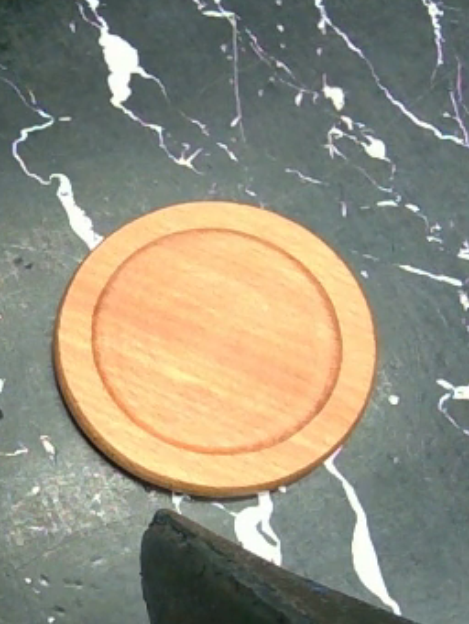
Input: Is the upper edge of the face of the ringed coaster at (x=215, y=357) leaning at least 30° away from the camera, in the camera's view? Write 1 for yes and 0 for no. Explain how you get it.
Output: Normal (right, down, forward): x=0.24, y=-0.39, z=-0.89
Result: 0
